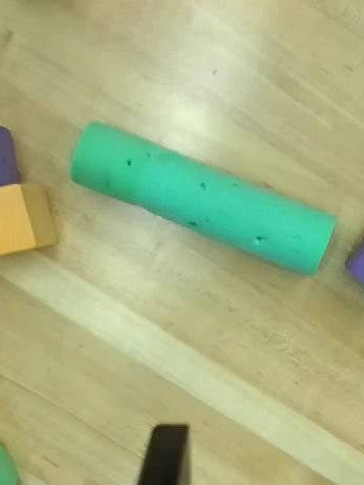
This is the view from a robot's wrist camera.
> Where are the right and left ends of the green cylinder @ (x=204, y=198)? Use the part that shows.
(x=324, y=252) and (x=78, y=142)
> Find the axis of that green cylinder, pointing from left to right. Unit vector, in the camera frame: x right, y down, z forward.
[0.90, 0.39, -0.18]
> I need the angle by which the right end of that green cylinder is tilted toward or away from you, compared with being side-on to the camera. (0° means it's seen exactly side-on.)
Toward me by 10 degrees
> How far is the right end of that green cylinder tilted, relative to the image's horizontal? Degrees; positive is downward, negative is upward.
24
